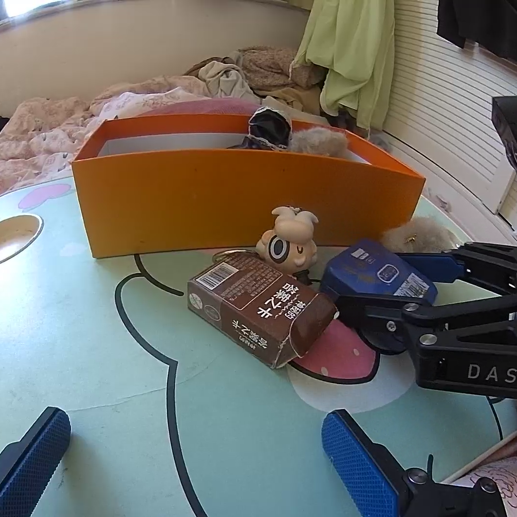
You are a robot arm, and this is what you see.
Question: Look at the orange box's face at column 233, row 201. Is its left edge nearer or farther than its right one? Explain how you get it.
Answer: Normal (right, down, forward): [0.27, 0.62, -0.74]
Result: Nearer

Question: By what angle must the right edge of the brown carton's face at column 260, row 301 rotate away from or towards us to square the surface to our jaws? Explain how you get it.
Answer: Normal (right, down, forward): [0.14, -0.80, -0.58]
Line between the fingertips: [0.98, 0.03, 0.22]
Result: Turn it away from us by 1 degree

